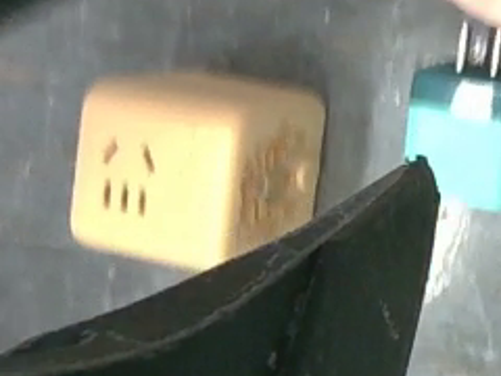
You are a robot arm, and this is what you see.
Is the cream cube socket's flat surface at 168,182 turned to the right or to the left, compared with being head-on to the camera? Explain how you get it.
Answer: Normal (right, down, forward): x=-0.55, y=0.18, z=-0.81
Result: to the left
